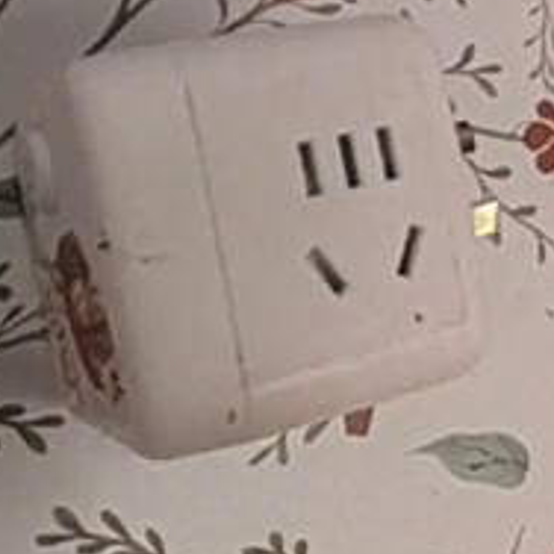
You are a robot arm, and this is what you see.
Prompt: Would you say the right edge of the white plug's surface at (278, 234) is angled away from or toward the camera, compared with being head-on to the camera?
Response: away from the camera

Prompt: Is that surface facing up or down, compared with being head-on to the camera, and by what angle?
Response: 4 degrees up

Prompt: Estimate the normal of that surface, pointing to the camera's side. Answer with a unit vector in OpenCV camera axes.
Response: [0.40, -0.02, -0.92]

